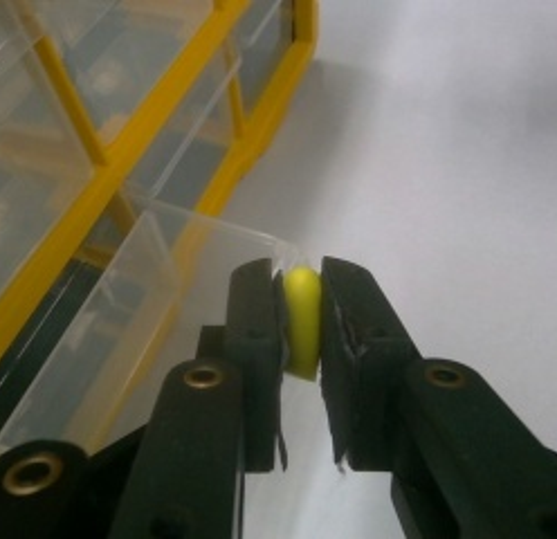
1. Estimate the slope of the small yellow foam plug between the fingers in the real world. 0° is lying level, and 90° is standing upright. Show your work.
Ends: lower (304, 380); upper (303, 268)
Axis, upper to lower (right, down, forward): x=0.01, y=1.00, z=0.03
Up: x=-0.03, y=-0.52, z=-0.86
Result: 33 degrees
